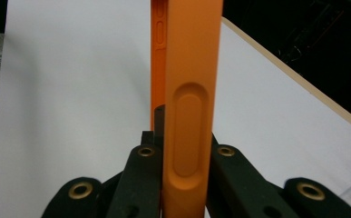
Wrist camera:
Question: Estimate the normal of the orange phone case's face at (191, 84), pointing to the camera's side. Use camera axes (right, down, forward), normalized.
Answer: [0.06, 0.31, -0.95]

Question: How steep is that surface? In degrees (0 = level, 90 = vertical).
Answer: 63 degrees.

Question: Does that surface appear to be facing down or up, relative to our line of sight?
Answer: Down.

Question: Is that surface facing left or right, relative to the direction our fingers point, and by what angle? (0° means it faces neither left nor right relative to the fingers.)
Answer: Left by 2 degrees.

